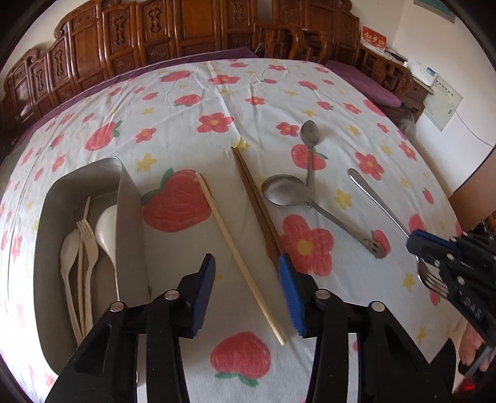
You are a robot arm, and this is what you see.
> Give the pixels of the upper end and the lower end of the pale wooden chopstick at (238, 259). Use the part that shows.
(197, 172) and (285, 344)
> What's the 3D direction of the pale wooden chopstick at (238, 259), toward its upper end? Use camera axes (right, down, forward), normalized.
x=-0.45, y=-0.77, z=0.44
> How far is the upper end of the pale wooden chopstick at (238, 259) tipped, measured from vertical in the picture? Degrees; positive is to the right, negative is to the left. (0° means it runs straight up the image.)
-27
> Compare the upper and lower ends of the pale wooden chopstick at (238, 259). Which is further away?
the upper end
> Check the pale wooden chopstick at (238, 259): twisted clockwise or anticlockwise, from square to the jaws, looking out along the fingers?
anticlockwise
